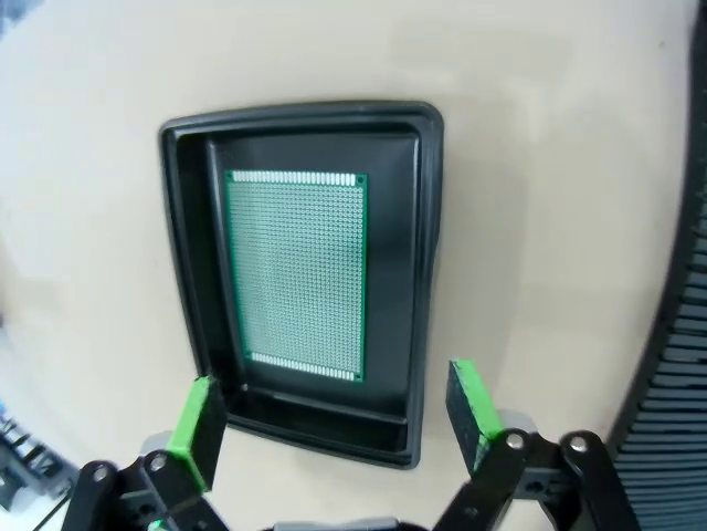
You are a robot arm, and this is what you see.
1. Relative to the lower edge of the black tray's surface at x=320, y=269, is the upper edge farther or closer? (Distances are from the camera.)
closer
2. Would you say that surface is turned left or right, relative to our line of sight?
left
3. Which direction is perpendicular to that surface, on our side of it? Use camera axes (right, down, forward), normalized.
x=-0.29, y=0.33, z=-0.90
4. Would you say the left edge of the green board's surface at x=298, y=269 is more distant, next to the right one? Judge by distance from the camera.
yes
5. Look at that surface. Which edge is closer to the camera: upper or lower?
the upper edge
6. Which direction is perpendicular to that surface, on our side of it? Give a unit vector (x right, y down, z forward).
x=-0.29, y=0.33, z=-0.90
